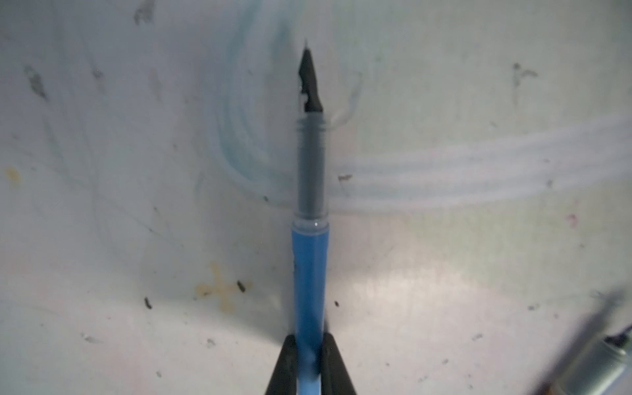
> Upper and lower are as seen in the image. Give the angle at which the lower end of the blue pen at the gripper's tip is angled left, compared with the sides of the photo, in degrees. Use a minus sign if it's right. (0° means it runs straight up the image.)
1
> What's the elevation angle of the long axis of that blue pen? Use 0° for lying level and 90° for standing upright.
8 deg
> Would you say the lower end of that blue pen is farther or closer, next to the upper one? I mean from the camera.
Farther
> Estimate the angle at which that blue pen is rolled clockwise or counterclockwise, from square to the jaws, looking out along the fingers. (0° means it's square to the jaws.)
0 deg
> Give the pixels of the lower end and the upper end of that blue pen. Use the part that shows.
(308, 394) and (311, 46)
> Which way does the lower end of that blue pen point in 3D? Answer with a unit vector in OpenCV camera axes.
x=-0.01, y=0.99, z=0.17
